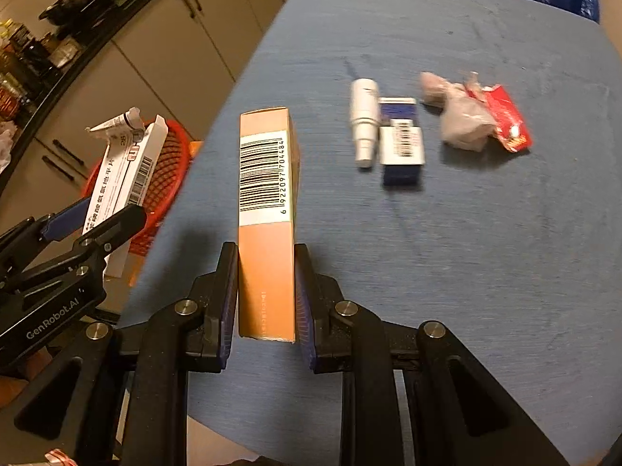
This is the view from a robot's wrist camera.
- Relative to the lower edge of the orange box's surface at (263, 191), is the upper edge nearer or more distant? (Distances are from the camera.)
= More distant
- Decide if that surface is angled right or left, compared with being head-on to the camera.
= Left
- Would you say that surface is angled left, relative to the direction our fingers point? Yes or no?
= Yes
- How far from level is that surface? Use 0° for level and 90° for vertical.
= 10°
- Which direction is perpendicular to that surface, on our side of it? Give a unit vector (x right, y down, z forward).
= (-0.17, -0.18, -0.97)
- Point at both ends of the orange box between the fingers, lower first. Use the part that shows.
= (265, 342) and (266, 107)
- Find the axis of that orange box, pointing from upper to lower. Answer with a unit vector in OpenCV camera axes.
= (0.04, 0.98, -0.22)
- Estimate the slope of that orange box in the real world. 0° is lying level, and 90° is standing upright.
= 9°
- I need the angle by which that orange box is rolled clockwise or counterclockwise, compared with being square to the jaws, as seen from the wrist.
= Clockwise by 1°
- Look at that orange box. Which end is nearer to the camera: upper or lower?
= Lower
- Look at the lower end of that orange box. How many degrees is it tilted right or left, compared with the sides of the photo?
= 0°
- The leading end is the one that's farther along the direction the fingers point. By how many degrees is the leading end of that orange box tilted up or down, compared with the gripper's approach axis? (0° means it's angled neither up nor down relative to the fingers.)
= Up by 51°
